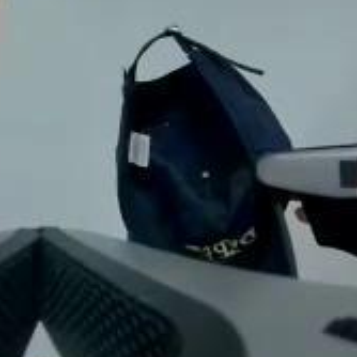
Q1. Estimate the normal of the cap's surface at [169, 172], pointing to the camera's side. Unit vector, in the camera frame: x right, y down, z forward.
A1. x=-0.15, y=0.10, z=-0.98

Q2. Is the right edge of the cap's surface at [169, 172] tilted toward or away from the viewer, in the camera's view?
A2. Toward

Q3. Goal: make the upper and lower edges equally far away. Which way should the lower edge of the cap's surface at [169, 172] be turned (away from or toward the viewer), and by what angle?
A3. Turn it 5 degrees toward the viewer

